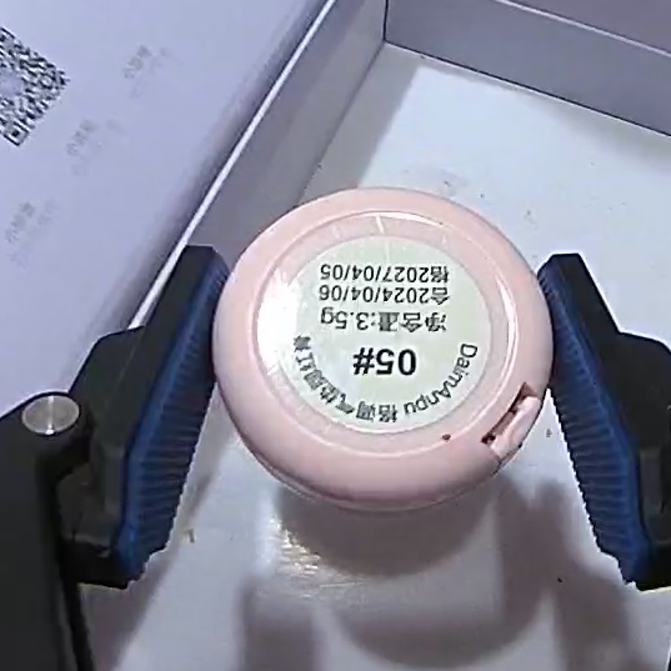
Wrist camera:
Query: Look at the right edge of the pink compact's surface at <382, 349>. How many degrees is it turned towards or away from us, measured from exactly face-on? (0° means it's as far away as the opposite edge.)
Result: 3 deg away
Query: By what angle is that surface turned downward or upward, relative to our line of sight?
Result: 17 deg up
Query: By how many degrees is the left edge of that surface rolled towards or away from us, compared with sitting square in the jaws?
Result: 1 deg towards
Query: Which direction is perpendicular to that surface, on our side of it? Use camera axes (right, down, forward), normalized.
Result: x=-0.01, y=-0.31, z=-0.95
